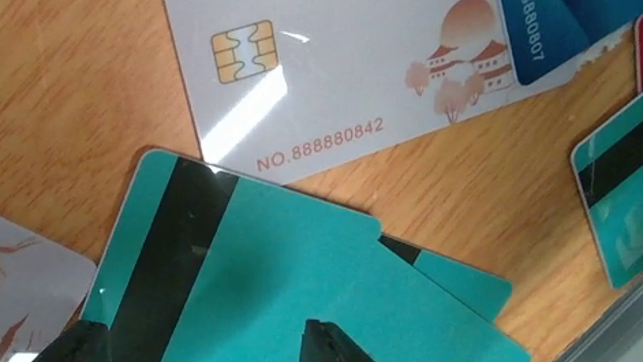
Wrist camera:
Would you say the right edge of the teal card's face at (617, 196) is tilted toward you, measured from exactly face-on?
No
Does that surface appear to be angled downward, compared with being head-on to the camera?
Yes
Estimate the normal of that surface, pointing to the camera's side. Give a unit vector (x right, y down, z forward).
[0.48, 0.37, -0.79]
